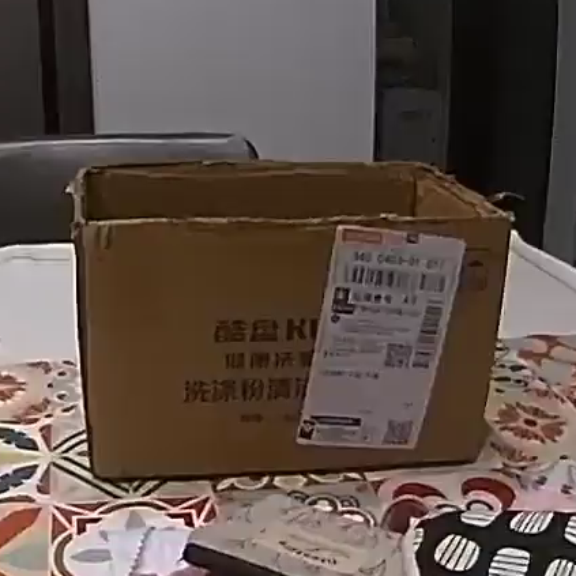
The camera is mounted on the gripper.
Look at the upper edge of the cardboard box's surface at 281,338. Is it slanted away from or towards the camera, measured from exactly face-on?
towards
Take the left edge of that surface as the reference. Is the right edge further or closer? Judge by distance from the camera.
further
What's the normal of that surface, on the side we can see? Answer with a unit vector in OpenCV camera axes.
[0.20, 0.35, -0.92]
